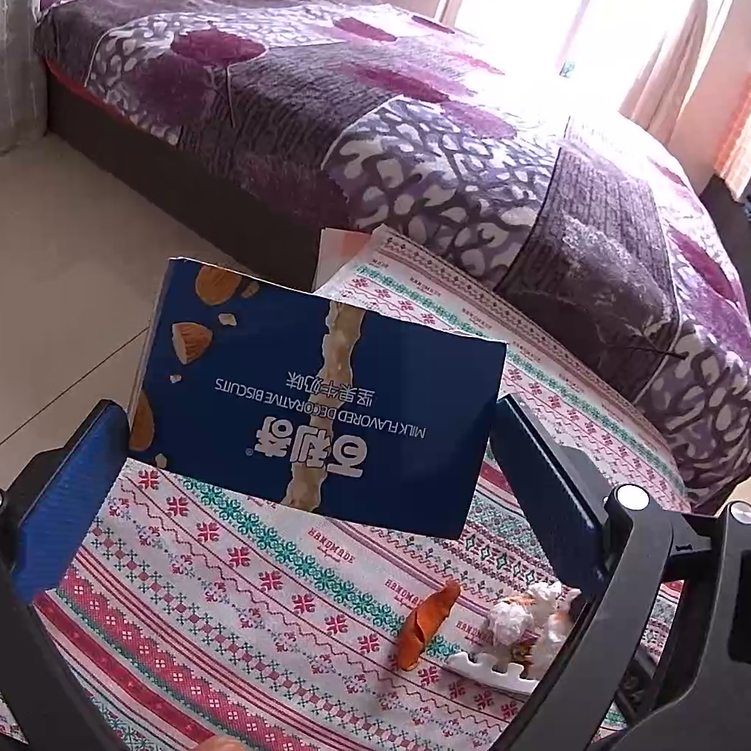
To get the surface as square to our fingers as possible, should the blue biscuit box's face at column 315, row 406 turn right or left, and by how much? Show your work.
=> Normal (right, down, forward): x=0.20, y=0.00, z=-0.98
Fingers: x=-0.14, y=-0.46, z=0.88
Result: turn it left by 3 degrees
